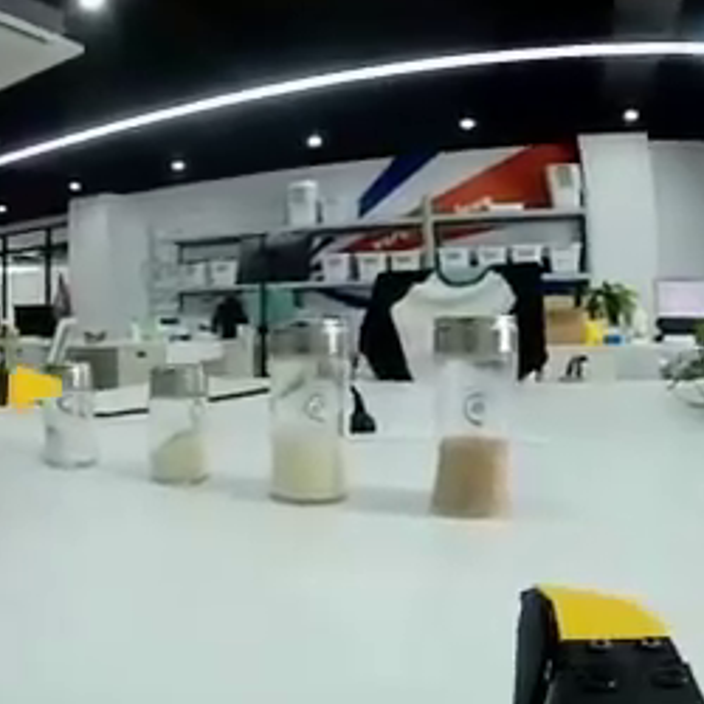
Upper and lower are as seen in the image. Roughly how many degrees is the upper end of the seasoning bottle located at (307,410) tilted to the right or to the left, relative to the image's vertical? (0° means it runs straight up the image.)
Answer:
0 degrees
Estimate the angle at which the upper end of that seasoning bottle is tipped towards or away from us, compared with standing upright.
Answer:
towards by 1 degree
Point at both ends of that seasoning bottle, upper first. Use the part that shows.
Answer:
(307,319) and (306,501)
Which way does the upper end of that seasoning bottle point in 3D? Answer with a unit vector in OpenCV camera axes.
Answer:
(-0.01, -1.00, -0.05)
